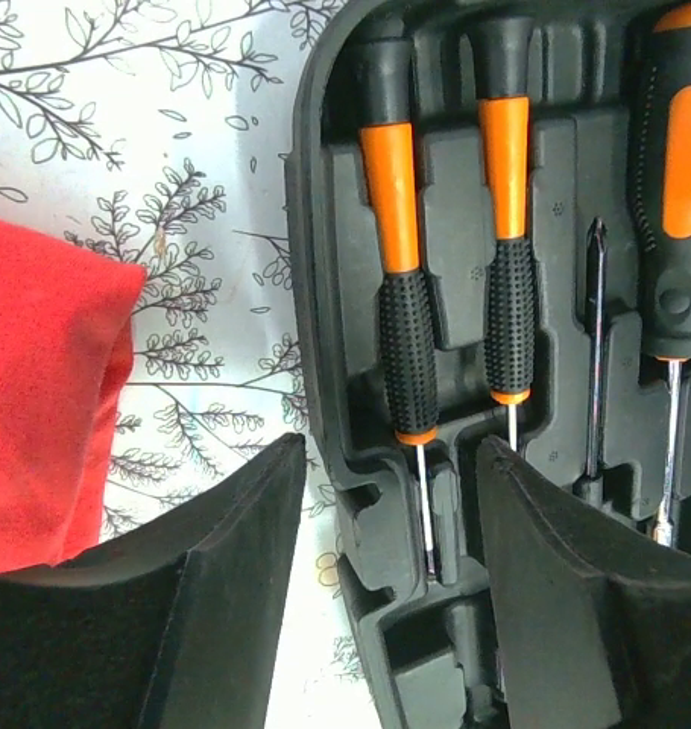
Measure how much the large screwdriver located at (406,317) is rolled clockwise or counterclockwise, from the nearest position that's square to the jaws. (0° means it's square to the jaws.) 6° counterclockwise
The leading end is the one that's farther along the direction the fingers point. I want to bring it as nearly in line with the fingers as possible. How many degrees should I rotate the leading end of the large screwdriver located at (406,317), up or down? turn it 62° down
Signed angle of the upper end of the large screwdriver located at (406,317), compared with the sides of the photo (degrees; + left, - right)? 5
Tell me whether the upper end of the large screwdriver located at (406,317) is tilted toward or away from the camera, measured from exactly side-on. toward
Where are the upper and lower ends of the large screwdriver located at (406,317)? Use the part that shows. (380,39) and (430,575)
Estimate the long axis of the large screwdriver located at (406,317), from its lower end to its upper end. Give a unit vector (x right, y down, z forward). [-0.13, -0.93, -0.35]
